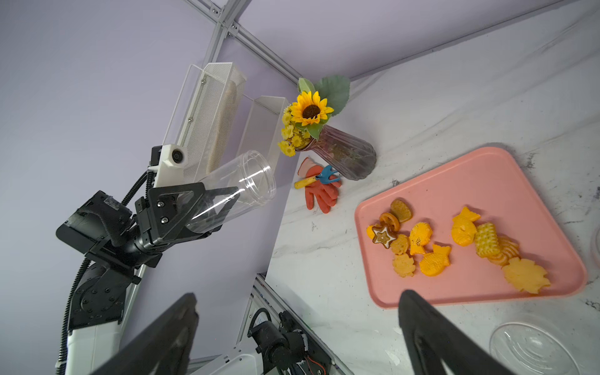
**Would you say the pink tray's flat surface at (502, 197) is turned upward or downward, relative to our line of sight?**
upward

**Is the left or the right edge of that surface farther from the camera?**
the left edge

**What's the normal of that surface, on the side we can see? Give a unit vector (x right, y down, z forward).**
x=-0.76, y=-0.27, z=-0.60

